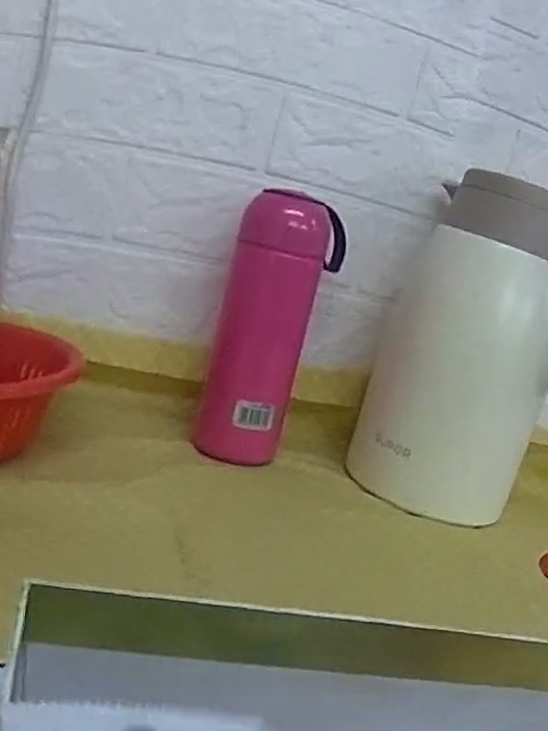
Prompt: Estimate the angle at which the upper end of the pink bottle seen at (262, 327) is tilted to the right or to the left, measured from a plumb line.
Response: 1 degree to the left.

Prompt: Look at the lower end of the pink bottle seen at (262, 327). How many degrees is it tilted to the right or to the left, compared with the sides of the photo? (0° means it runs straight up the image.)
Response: 13 degrees to the left.

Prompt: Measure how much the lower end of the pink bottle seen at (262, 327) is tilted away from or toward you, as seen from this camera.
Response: 5 degrees away from me.

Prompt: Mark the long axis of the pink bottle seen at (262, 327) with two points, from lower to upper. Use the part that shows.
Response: (231, 462) and (295, 192)

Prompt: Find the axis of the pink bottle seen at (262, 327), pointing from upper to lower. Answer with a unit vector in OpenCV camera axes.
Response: (-0.23, 0.96, 0.13)

